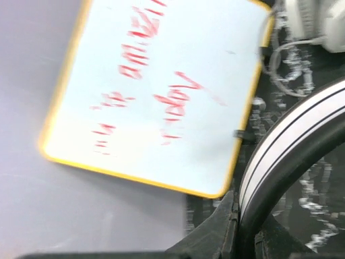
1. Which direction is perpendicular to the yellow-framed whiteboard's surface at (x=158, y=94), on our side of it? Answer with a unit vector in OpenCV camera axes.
[0.12, -0.04, -0.99]
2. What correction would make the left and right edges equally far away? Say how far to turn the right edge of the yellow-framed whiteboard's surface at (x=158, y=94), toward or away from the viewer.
Turn it toward the viewer by 5 deg.
